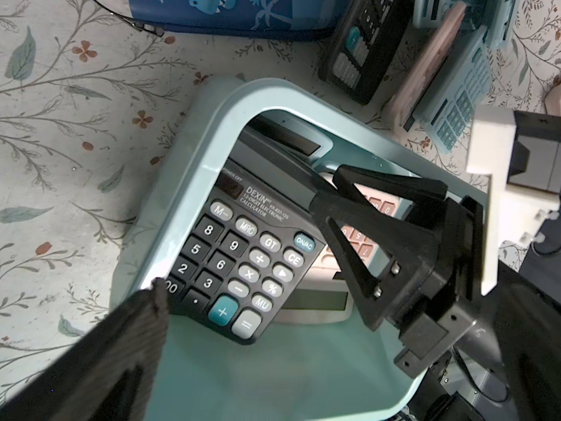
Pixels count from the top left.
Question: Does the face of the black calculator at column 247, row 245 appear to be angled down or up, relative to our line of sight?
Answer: down

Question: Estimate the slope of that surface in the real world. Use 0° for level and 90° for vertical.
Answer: 24 degrees

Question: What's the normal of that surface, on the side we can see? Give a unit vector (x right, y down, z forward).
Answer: [-0.01, 0.59, -0.81]

